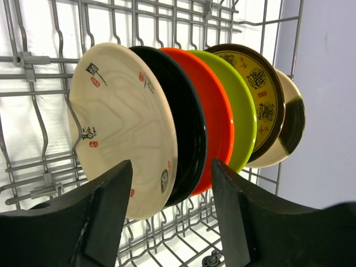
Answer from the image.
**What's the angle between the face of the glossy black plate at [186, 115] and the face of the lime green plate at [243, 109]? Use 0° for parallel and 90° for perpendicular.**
4 deg

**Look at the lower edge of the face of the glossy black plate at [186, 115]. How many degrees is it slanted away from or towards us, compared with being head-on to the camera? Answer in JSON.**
{"direction": "away", "degrees": 5}

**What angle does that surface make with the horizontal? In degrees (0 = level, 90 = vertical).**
74 deg

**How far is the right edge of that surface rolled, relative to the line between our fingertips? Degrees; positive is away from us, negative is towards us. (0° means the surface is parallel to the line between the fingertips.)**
-34

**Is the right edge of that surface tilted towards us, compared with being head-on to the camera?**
Yep

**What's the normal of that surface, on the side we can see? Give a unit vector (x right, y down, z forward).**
x=-0.57, y=0.14, z=-0.81

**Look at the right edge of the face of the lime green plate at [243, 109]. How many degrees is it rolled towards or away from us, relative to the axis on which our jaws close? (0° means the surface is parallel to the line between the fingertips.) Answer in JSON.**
{"direction": "towards", "degrees": 38}

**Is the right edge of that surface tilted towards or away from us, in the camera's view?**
Towards

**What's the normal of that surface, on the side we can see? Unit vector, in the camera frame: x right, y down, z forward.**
x=-0.62, y=0.17, z=-0.77

